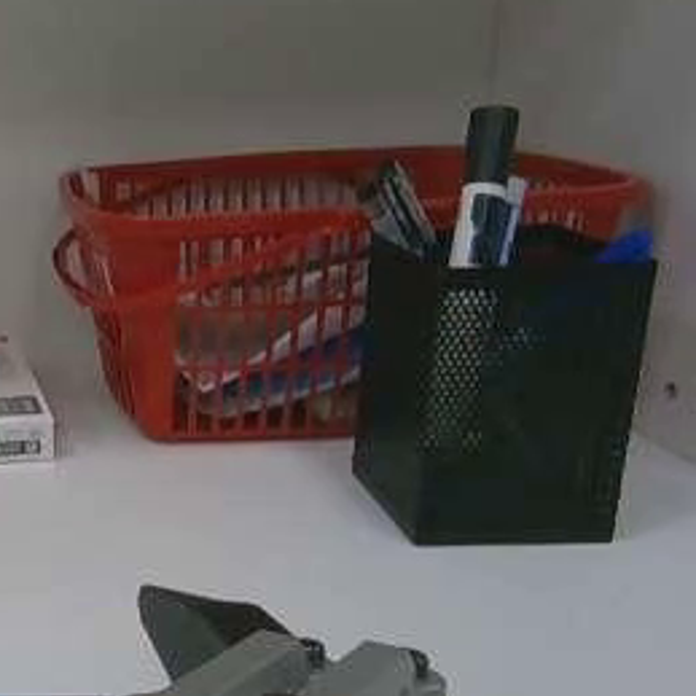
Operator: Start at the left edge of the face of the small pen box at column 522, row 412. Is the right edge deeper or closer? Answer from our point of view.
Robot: Deeper.
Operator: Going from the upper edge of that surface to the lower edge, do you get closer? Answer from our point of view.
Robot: No.
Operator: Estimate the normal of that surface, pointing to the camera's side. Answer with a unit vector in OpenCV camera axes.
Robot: x=0.31, y=0.28, z=-0.91
